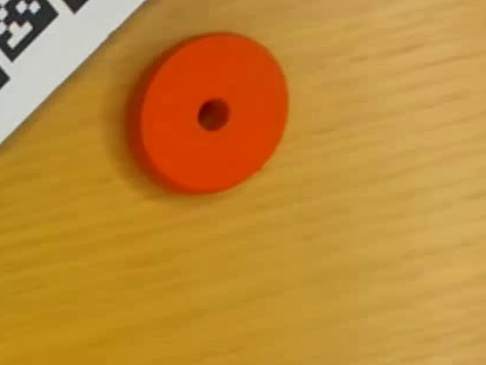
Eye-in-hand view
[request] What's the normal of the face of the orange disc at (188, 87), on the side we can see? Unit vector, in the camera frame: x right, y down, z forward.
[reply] x=0.40, y=0.03, z=-0.91
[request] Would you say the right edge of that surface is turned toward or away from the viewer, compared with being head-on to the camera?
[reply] Away from the viewer.
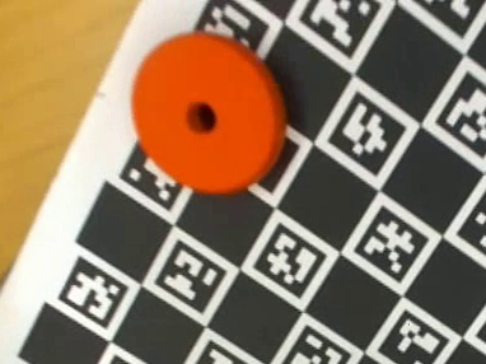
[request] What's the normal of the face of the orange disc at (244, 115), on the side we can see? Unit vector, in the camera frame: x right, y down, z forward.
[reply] x=-0.32, y=0.11, z=-0.94
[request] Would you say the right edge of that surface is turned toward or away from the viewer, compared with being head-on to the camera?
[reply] Toward the viewer.
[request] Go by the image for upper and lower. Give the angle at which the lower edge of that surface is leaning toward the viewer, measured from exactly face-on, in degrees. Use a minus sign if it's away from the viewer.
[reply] -3
